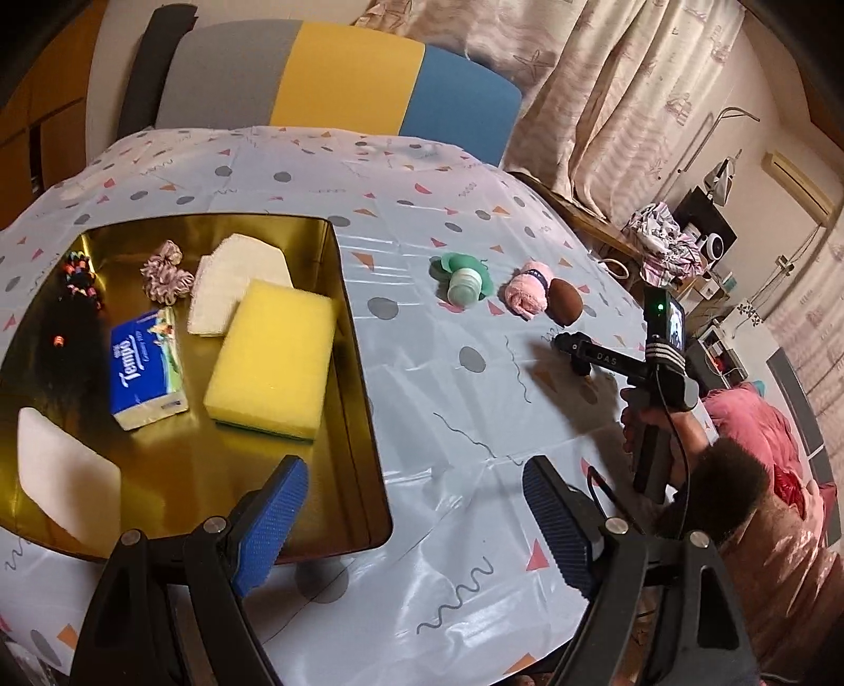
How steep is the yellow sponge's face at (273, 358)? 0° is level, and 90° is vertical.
8°
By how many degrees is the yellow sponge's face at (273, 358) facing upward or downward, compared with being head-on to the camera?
31° up
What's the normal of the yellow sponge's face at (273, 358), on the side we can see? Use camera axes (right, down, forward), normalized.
(0.39, -0.55, -0.74)
